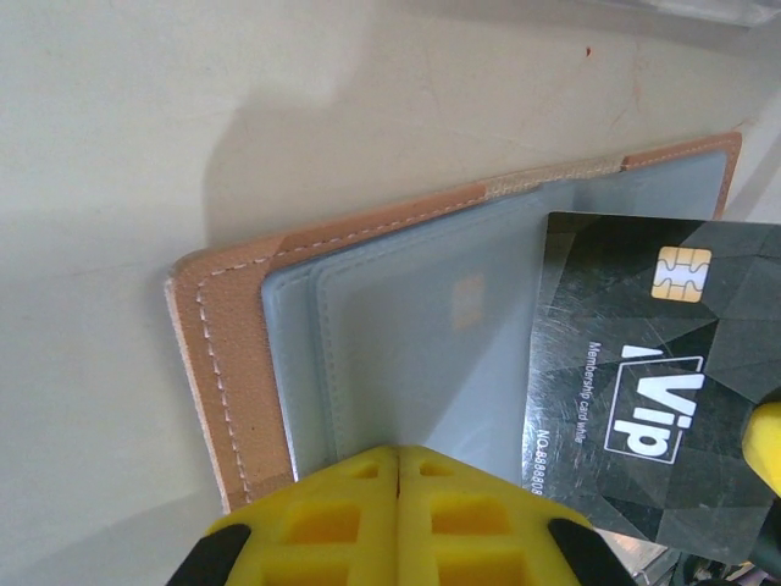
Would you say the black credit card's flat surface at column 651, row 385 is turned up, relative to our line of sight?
No.
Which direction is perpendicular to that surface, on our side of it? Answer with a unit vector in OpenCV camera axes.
x=-0.40, y=0.32, z=-0.86
